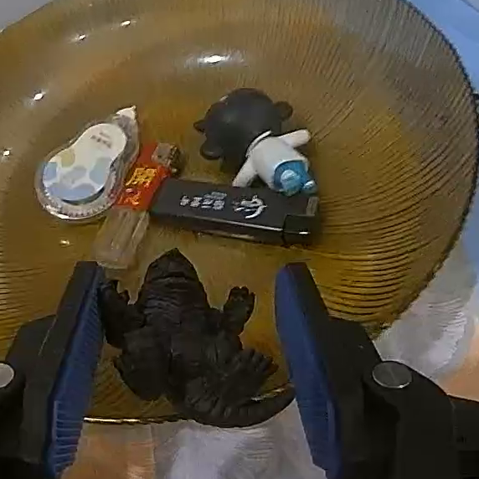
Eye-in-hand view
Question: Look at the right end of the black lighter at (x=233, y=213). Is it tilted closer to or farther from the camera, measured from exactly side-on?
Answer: Closer to the camera

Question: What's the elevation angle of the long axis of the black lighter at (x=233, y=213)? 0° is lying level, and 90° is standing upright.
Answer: 0°

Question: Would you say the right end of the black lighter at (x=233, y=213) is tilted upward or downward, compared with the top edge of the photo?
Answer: Downward

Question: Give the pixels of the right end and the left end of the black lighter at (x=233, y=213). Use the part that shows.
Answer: (x=317, y=227) and (x=149, y=197)

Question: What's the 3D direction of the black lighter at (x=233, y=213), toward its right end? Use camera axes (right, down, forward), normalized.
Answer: [0.94, 0.19, -0.29]

